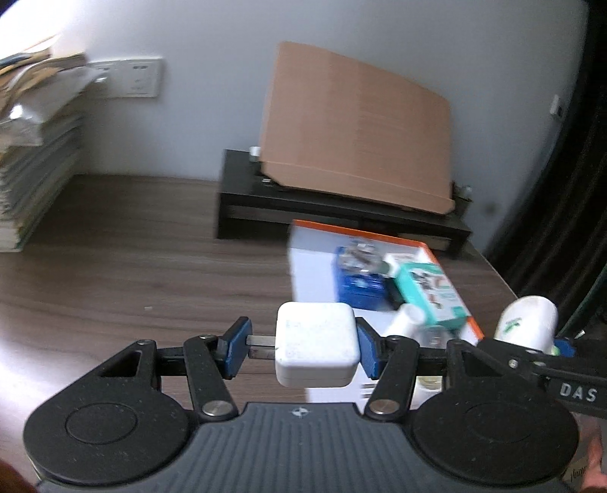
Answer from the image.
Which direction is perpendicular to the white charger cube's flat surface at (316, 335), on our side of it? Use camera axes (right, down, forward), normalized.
[0.00, -0.79, -0.62]
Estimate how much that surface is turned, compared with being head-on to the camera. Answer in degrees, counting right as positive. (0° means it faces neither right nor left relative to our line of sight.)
2
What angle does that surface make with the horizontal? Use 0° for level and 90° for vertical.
15 deg
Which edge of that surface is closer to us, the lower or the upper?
The lower edge
